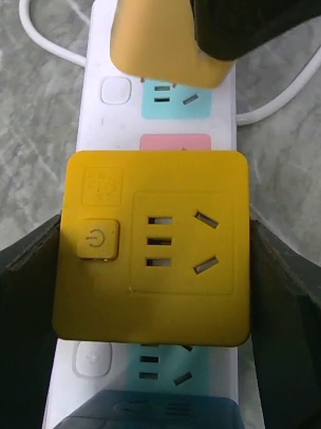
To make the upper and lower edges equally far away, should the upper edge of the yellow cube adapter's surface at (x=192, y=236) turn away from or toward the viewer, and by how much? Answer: Turn it 9° toward the viewer.
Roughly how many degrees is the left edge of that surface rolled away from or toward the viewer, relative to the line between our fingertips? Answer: 3° away.
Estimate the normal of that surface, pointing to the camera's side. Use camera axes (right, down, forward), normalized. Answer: x=-0.10, y=-0.20, z=-0.97
